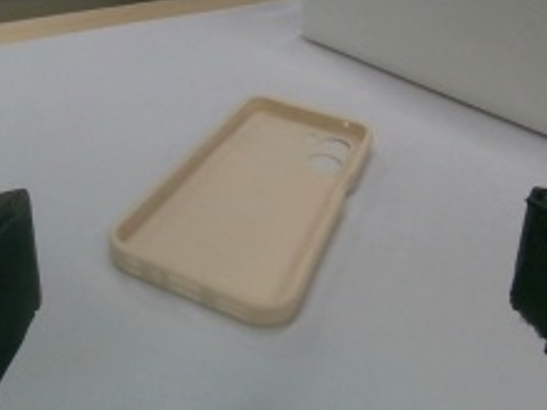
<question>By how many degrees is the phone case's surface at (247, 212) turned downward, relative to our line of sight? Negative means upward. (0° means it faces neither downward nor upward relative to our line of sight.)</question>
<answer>-52</answer>
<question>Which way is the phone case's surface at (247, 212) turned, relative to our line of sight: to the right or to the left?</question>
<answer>right</answer>
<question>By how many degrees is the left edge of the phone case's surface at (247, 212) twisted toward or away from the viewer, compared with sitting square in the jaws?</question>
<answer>6° toward</answer>
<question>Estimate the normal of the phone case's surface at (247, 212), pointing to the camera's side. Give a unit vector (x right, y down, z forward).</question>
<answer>[0.16, -0.79, -0.59]</answer>
